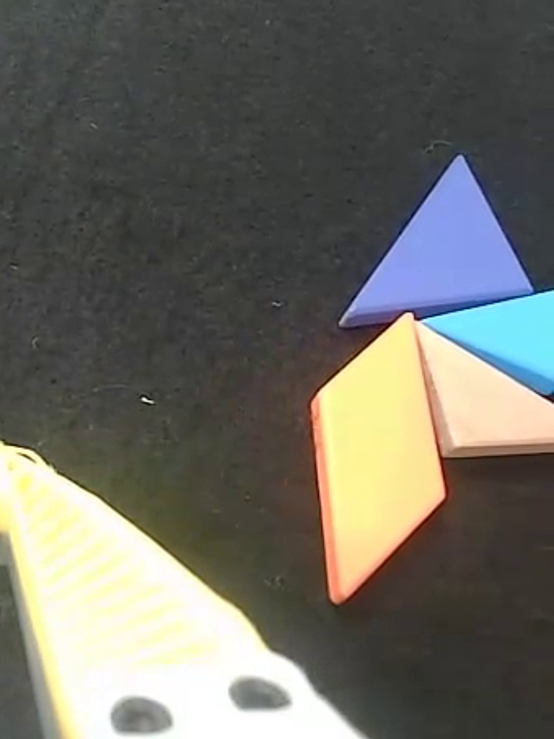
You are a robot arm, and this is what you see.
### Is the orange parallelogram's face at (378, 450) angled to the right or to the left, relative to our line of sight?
right

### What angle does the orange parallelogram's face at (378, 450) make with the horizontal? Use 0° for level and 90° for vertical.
0 degrees

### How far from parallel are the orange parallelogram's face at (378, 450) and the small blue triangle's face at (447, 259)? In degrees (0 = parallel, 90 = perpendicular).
5 degrees

